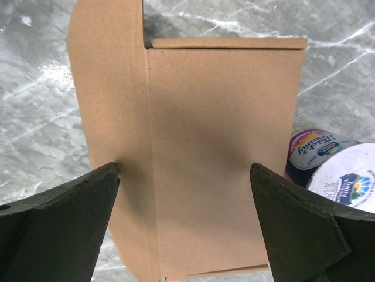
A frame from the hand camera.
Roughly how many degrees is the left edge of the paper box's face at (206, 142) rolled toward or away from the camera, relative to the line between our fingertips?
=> Toward by 9°
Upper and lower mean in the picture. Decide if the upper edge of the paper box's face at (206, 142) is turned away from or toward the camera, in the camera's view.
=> Toward
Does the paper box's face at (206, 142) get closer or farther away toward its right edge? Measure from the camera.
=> Farther away
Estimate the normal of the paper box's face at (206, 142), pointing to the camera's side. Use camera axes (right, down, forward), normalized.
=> x=0.14, y=0.36, z=-0.92
